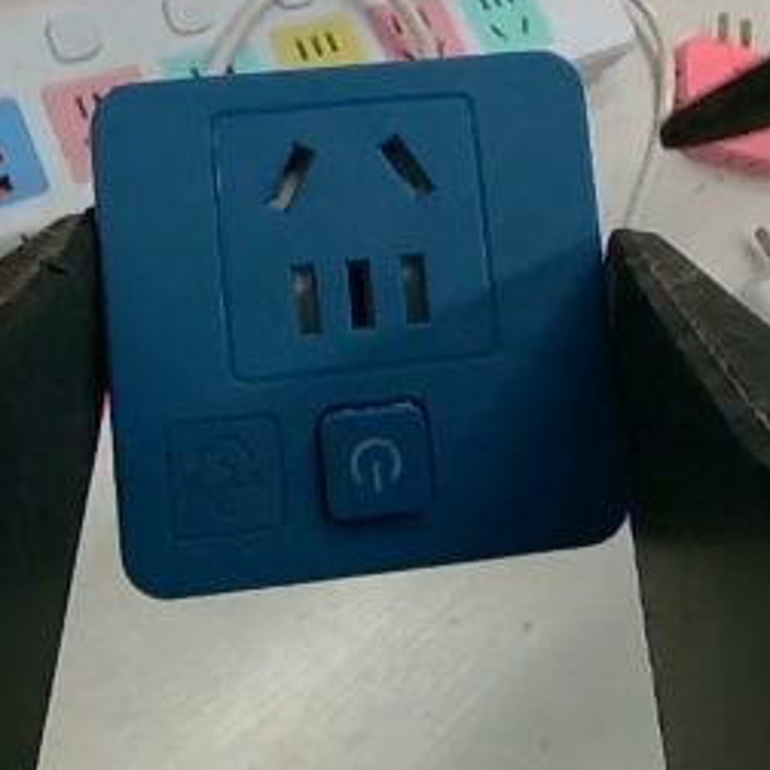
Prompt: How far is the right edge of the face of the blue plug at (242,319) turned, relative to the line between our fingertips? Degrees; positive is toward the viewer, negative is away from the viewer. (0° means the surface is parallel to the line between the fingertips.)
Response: -5

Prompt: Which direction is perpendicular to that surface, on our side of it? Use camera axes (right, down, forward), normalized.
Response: x=0.06, y=0.02, z=-1.00

